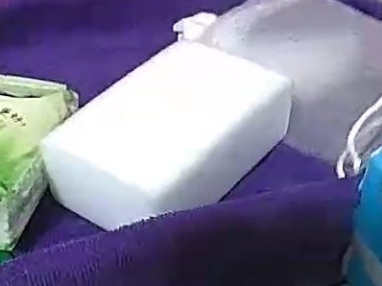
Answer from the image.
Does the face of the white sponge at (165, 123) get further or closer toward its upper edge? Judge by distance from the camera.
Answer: Further.
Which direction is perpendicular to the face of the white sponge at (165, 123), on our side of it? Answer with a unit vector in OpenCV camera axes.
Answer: x=0.01, y=-0.75, z=-0.66
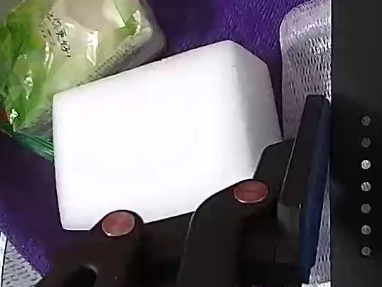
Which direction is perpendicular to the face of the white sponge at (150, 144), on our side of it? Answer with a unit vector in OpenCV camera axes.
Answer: x=-0.54, y=-0.09, z=-0.84
